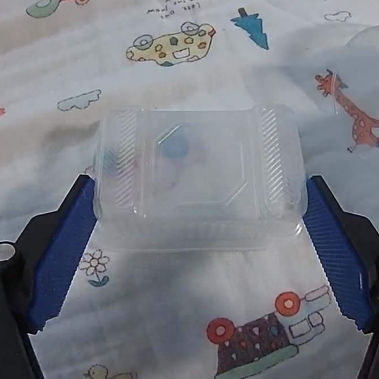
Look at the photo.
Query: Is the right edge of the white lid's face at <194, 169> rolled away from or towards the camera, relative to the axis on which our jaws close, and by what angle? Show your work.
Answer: Normal (right, down, forward): (0.05, -0.29, -0.96)
Line between the fingertips: (1.00, 0.01, -0.02)
Result: away by 4 degrees
